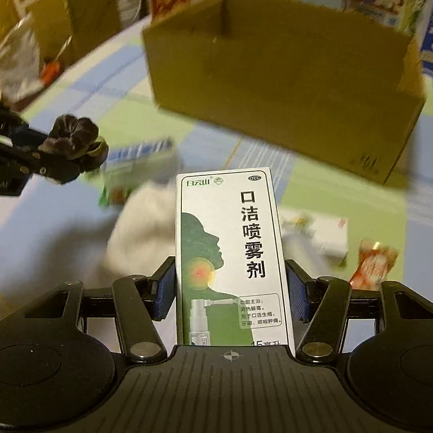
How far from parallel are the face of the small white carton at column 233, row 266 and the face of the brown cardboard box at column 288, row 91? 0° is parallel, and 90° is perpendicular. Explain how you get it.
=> Normal (right, down, forward): [-0.12, -0.41, -0.90]
Other normal: [-0.48, 0.76, -0.44]
Result: 82 deg
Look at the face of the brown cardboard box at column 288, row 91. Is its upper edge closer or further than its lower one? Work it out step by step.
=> Normal (right, down, forward): [-0.48, 0.76, -0.44]
Result: closer
